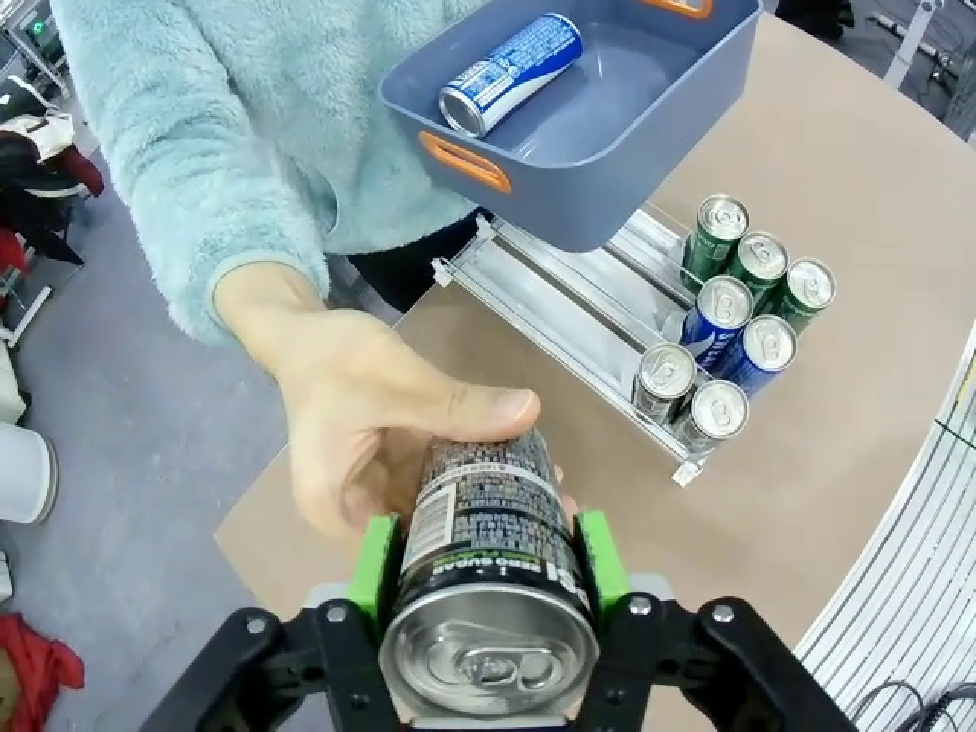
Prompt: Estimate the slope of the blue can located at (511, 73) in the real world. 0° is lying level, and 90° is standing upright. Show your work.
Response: Ends: right (572, 22); left (452, 126)
Axis, left to right (right, down, forward): (0.64, -0.75, 0.15)
Up: (-0.16, -0.29, -0.94)
Result: 1°

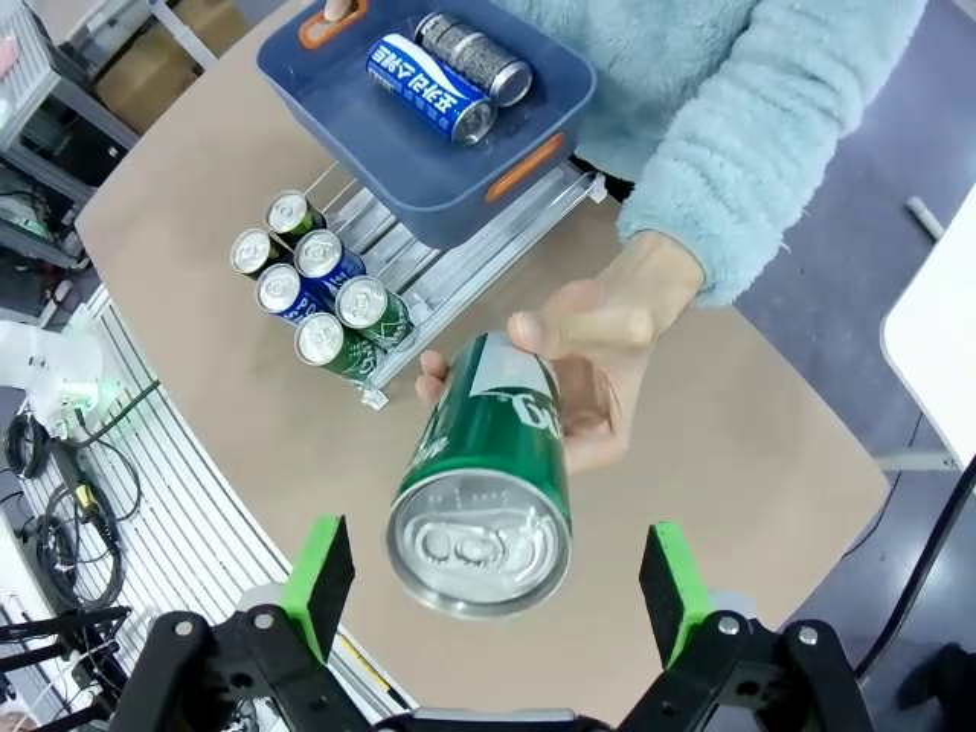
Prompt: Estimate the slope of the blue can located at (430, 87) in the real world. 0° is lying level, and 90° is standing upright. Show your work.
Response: Ends: right (485, 132); left (374, 45)
Axis, left to right (right, down, forward): (0.68, 0.72, -0.15)
Up: (-0.13, -0.16, -0.98)
Result: 3°

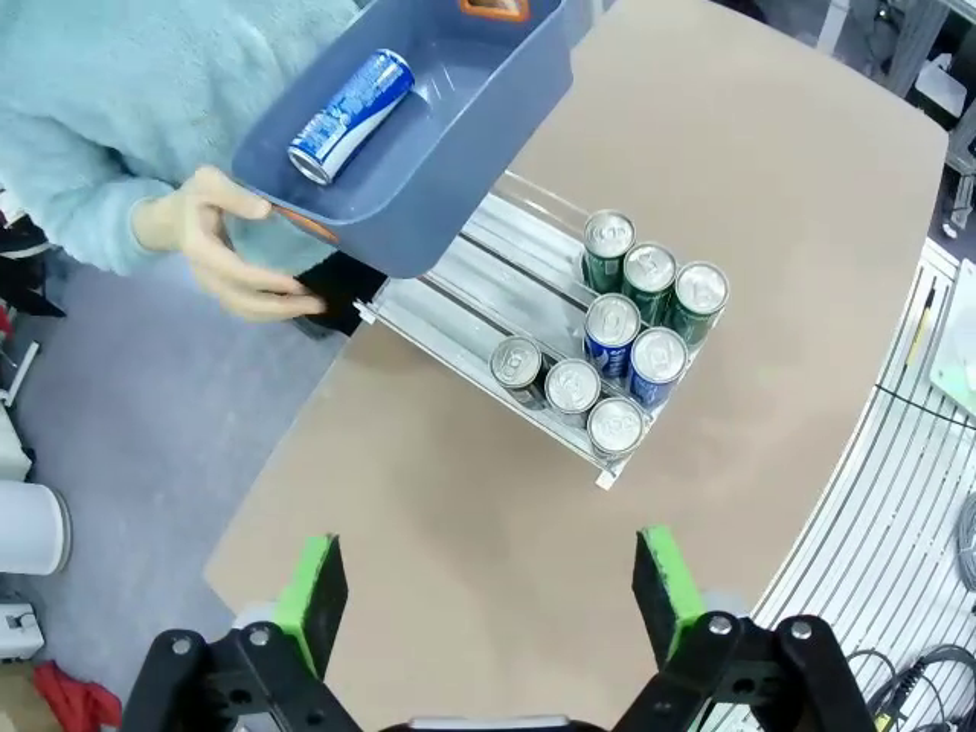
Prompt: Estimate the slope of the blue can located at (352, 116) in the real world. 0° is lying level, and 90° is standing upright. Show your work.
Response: Ends: upper (403, 59); lower (303, 175)
Axis, lower to upper (right, down, forward): (0.55, -0.83, 0.11)
Up: (-0.20, -0.23, -0.95)
Result: 1°

